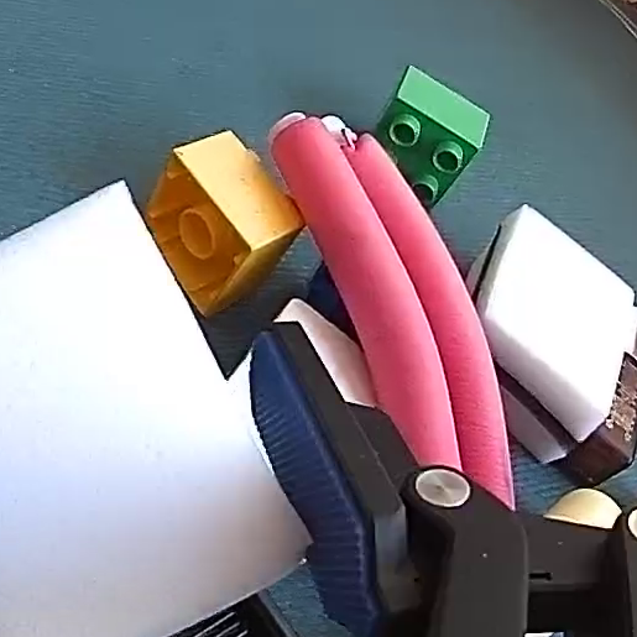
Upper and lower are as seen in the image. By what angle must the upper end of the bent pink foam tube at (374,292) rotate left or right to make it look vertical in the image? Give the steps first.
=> Ends: upper (290,114); lower (448,473)
Result: turn it right by 24 degrees
